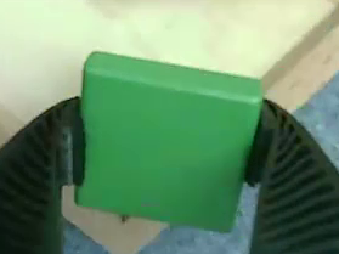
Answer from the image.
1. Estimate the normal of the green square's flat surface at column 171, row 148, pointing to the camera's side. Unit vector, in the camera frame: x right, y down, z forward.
[-0.11, 0.53, -0.84]
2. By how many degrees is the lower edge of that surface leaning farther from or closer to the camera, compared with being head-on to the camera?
35° farther.
